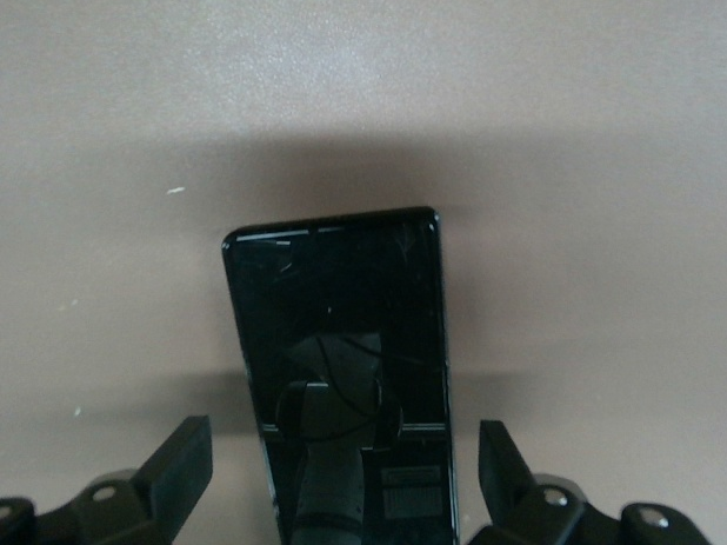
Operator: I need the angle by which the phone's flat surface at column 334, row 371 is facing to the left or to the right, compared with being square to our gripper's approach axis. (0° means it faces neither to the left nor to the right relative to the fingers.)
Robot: 0 degrees.
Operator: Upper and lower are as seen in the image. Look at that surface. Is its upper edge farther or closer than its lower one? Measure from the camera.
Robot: Closer.
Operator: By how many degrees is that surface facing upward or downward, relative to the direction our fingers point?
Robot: Down by 8 degrees.
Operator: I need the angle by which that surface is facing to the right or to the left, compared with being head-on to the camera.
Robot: Left by 5 degrees.
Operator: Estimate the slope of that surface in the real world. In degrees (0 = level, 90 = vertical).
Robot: 3 degrees.
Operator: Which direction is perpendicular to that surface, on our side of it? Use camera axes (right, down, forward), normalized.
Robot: [-0.02, 0.26, -0.96]
